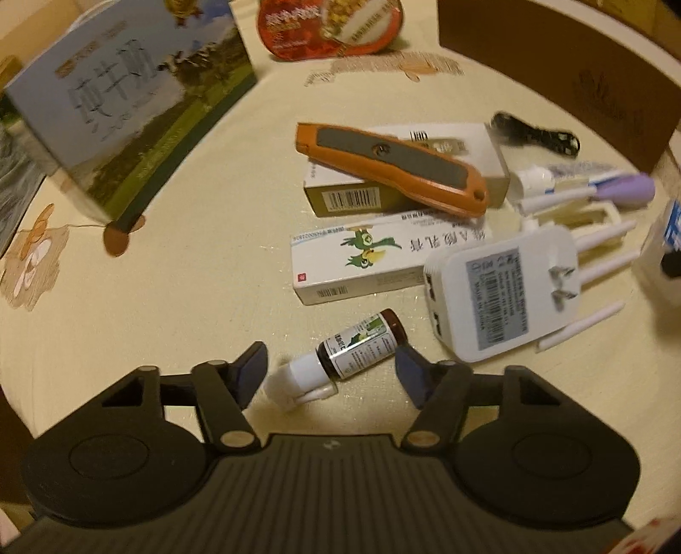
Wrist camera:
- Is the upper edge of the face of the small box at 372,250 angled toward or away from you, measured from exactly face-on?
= Away.
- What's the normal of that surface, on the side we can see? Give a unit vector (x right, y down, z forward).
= [-0.15, -0.44, -0.88]
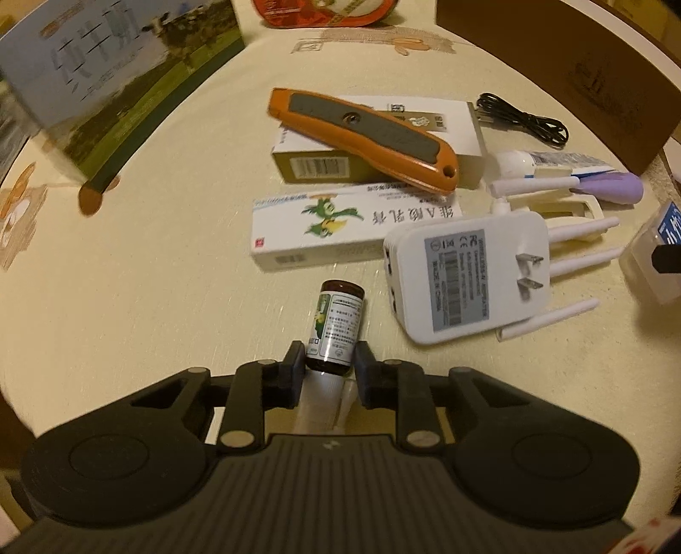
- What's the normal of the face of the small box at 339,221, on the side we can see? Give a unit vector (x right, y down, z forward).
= [-0.07, -0.37, -0.93]
